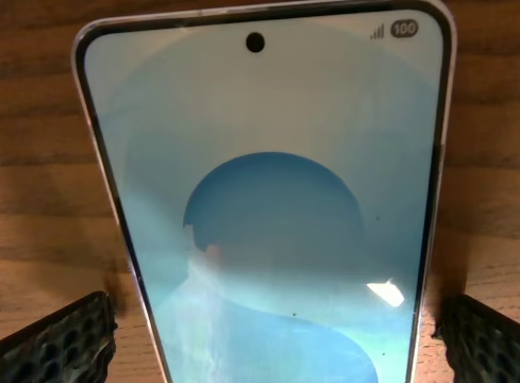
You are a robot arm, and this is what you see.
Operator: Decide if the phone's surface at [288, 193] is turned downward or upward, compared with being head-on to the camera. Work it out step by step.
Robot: Normal (right, down, forward): x=-0.08, y=0.37, z=-0.93
Result: Downward.
